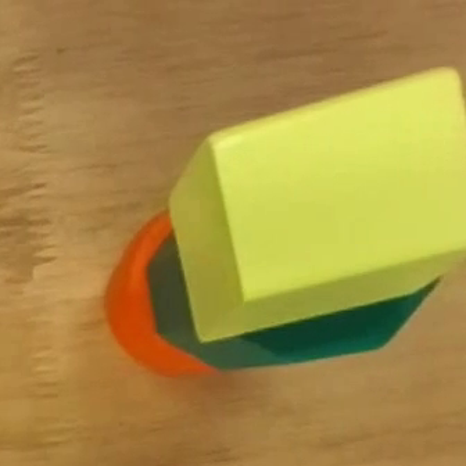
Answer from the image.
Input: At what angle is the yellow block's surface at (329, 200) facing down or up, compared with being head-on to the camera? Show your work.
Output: Normal (right, down, forward): x=0.26, y=-0.12, z=-0.96
Result: 8 deg up.
